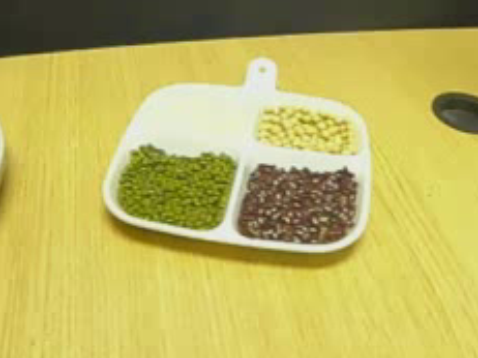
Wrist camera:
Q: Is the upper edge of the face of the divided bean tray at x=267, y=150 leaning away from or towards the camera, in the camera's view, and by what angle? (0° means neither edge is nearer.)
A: 50° away.
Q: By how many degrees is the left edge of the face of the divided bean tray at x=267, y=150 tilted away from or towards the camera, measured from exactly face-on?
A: 3° towards.
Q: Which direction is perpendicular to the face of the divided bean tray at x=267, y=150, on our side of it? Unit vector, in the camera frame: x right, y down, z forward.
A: (0.01, -0.73, -0.68)
